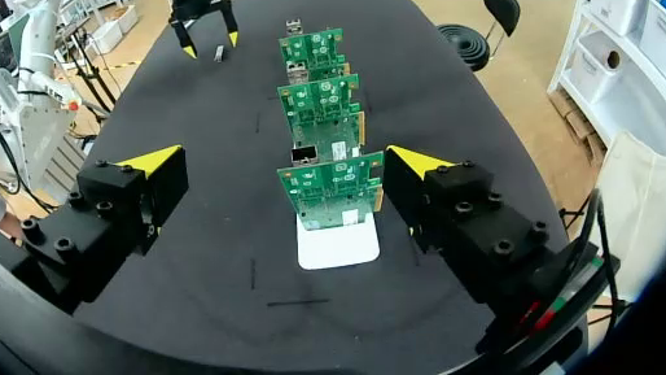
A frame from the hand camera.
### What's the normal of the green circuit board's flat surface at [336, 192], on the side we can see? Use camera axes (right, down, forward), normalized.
(0.13, 0.87, -0.48)

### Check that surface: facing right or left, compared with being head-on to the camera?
right

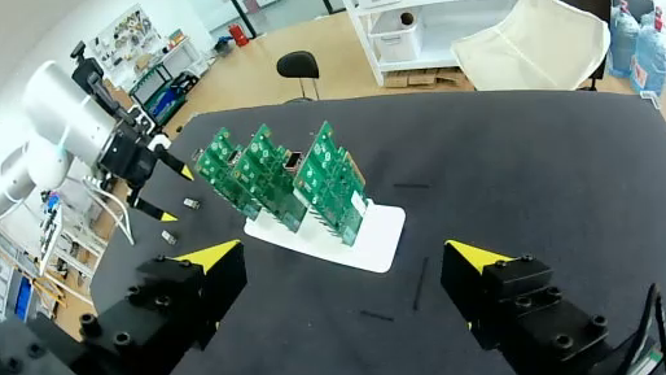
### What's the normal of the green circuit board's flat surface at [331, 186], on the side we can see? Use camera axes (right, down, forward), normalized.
(0.83, 0.10, -0.54)

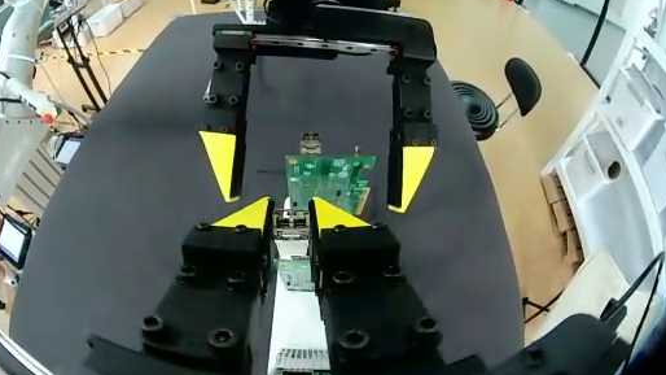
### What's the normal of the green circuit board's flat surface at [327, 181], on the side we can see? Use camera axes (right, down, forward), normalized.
(0.03, 0.84, -0.54)

